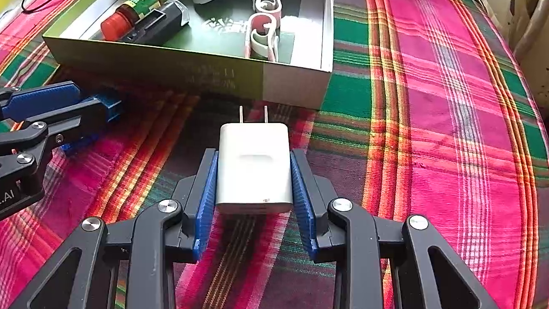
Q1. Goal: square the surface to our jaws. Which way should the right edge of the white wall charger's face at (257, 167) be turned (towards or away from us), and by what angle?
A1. turn it 1° away from us

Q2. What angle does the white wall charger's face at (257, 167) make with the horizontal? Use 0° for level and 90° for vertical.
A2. 1°

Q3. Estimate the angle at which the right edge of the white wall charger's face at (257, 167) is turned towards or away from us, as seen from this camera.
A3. 0°

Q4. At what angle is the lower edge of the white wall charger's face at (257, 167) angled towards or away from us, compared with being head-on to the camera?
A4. 23° towards

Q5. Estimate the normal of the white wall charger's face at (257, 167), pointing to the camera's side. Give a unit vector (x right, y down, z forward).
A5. x=0.06, y=-0.44, z=-0.90

